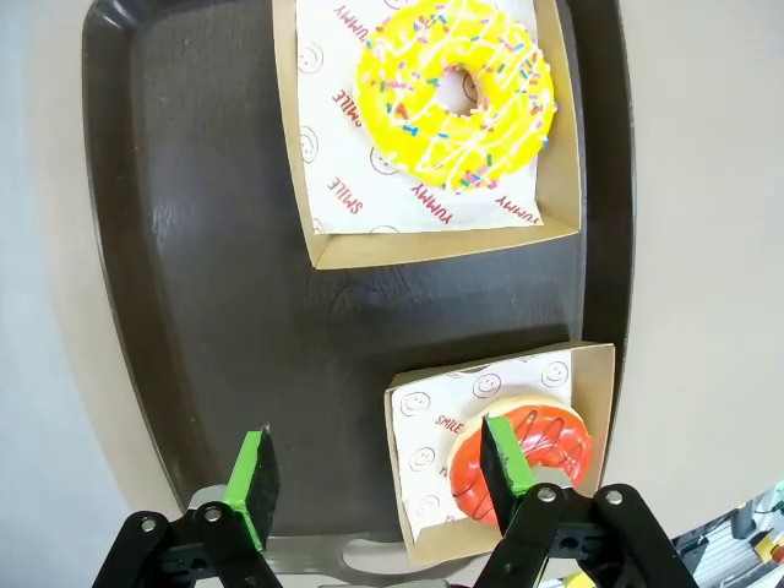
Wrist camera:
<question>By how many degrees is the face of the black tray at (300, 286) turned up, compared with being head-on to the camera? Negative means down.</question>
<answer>-15</answer>
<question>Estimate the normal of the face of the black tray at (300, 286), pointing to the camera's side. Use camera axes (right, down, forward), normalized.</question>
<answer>[0.07, 0.27, -0.96]</answer>
